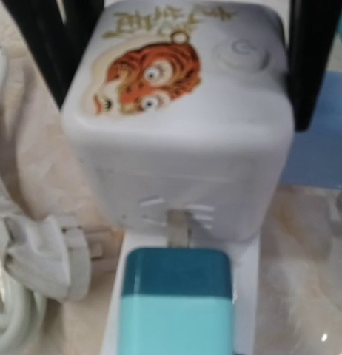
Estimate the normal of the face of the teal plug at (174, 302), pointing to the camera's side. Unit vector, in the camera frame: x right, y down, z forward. (-0.03, -0.48, -0.88)
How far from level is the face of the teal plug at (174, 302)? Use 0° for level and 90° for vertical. 2 deg
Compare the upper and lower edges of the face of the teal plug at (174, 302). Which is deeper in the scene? the upper edge
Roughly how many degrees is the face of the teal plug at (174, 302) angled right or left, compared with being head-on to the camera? left by 1 deg
